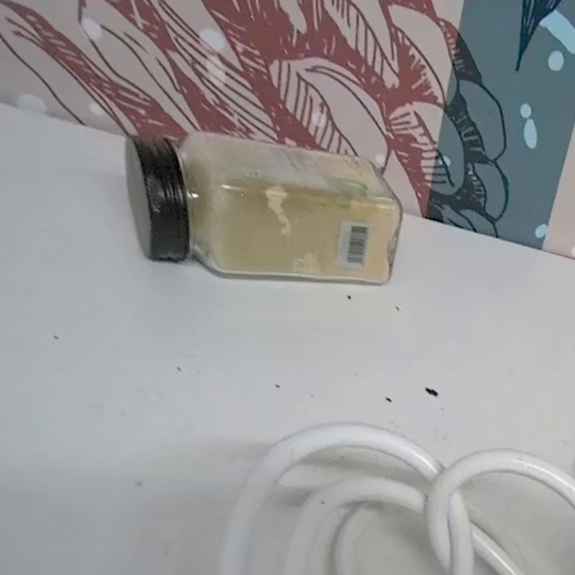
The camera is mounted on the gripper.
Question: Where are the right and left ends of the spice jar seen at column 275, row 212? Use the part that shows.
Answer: column 402, row 226 and column 129, row 196

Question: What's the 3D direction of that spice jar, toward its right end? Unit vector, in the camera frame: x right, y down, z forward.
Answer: x=0.96, y=-0.03, z=0.26

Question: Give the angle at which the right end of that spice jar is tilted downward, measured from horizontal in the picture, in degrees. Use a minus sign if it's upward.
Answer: 6

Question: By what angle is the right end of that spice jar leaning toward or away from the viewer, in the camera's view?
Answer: Away from the viewer by 15°.

